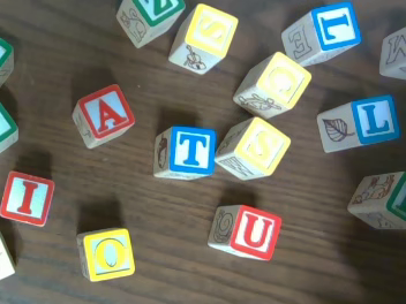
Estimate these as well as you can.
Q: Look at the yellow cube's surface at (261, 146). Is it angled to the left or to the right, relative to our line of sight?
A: to the right
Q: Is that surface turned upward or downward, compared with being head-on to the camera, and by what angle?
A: upward by 12 degrees
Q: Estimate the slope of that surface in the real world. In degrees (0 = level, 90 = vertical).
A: 0 degrees
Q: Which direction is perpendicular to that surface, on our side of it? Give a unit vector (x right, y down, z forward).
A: (0.44, -0.17, -0.88)
